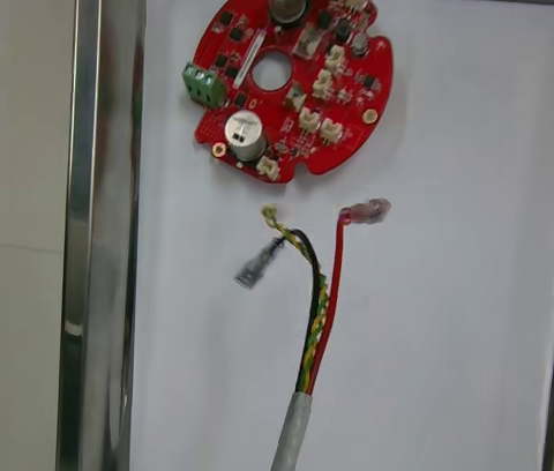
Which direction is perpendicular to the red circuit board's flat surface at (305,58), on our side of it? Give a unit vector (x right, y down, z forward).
(-0.14, -0.23, -0.96)

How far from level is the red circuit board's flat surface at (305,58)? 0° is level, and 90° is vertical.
10°

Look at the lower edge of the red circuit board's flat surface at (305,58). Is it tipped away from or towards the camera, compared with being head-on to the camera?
Towards the camera

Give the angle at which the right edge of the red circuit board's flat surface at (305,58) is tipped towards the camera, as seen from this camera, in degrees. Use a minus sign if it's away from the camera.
6

